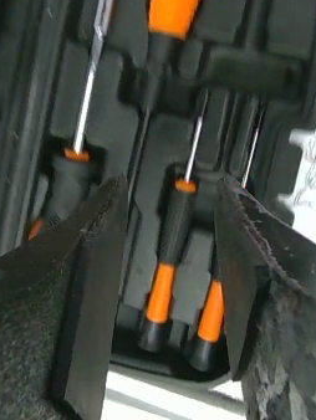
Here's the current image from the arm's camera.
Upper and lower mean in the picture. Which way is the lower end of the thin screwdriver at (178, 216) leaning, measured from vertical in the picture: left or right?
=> left
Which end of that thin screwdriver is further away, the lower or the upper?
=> lower
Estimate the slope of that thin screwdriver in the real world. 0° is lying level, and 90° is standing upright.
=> 2°
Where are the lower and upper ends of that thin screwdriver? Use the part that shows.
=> (148, 350) and (205, 92)
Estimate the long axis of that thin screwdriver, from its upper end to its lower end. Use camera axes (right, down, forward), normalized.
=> [-0.21, 0.95, 0.21]
